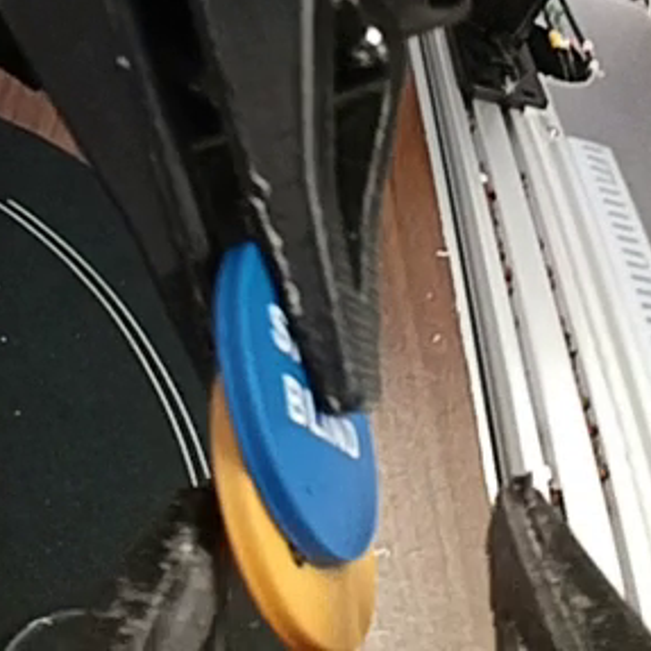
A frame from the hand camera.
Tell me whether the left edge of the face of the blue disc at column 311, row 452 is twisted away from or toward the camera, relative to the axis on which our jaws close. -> toward
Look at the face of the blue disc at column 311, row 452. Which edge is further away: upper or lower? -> upper
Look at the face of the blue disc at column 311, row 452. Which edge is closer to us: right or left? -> left
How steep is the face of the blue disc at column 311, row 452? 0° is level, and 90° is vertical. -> 47°
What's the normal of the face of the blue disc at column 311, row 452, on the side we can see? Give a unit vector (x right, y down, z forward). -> x=0.90, y=-0.25, z=-0.37
